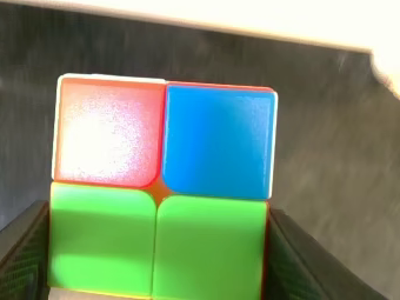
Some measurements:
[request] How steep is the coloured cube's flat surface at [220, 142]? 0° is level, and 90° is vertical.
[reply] 18 degrees.
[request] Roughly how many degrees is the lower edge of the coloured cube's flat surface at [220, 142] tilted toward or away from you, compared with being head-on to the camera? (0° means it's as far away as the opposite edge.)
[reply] 0 degrees.
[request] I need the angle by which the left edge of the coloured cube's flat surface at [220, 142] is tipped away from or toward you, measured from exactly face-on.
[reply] 6 degrees toward.
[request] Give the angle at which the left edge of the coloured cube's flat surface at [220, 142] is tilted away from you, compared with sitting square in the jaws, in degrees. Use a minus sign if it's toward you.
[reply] 3
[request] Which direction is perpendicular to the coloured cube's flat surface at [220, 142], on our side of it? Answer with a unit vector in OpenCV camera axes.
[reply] (0.06, 0.02, -1.00)
